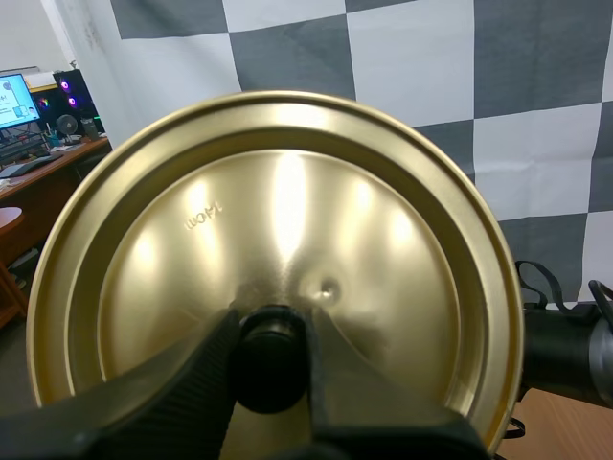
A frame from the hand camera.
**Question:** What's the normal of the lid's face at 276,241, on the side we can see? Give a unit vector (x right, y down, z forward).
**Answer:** (-0.03, -0.02, -1.00)

